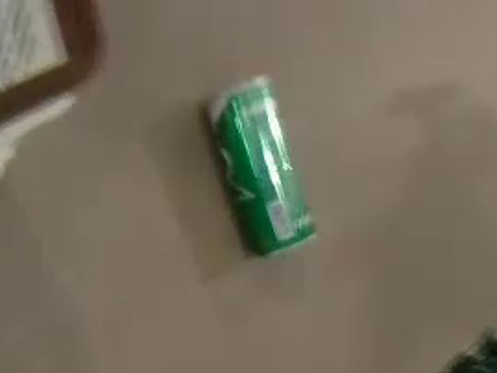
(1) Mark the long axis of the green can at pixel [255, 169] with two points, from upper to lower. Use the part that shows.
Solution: [230, 86] and [283, 251]
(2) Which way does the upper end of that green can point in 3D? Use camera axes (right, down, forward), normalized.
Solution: x=-0.34, y=-0.94, z=-0.02
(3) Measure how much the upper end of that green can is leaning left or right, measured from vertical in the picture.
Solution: 18 degrees left
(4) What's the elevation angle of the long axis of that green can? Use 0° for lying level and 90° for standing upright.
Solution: 2 degrees
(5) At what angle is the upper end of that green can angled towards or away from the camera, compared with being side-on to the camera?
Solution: 0 degrees
